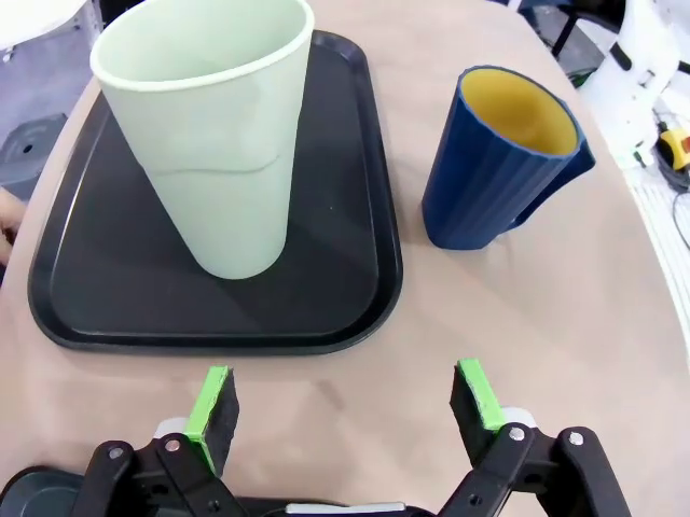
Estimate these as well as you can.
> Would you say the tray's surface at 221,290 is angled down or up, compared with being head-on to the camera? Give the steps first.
Normal (right, down, forward): x=0.09, y=-0.47, z=-0.88
Result: up
